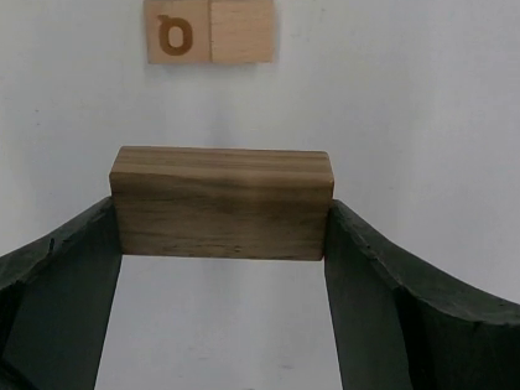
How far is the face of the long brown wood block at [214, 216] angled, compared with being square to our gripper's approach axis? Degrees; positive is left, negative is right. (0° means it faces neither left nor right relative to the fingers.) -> 1
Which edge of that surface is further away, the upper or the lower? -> The lower edge
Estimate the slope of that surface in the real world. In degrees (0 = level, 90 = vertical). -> 13°
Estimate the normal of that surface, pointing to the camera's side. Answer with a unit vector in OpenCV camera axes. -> (0.01, 0.64, -0.77)
